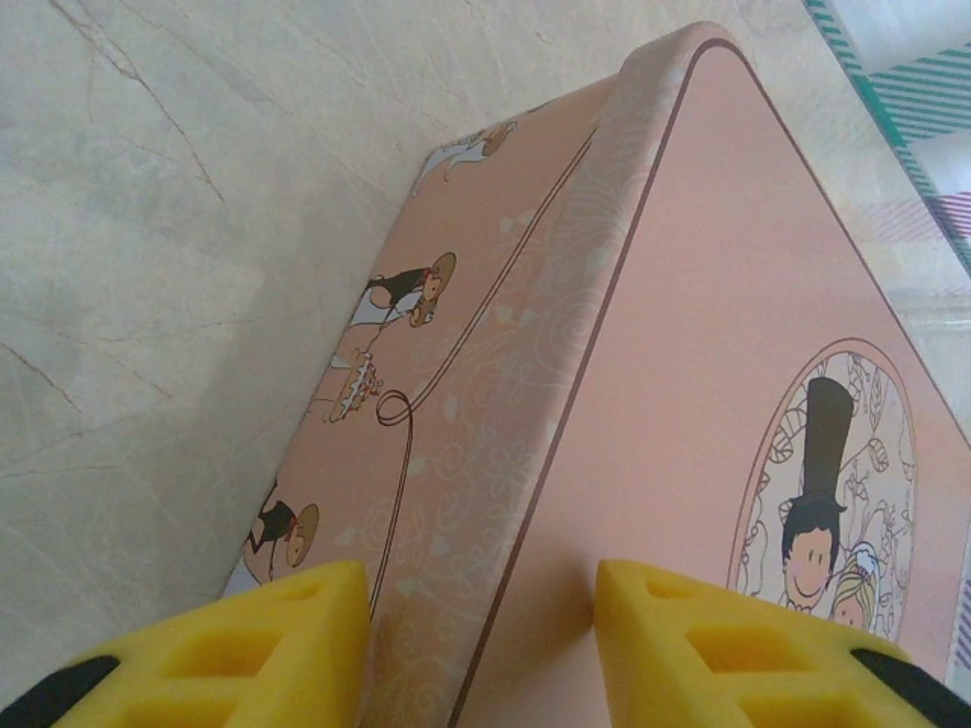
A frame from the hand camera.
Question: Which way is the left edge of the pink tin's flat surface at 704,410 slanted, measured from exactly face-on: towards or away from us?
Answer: towards us

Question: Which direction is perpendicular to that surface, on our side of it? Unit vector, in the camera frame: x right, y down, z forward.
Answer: [0.62, 0.03, -0.78]

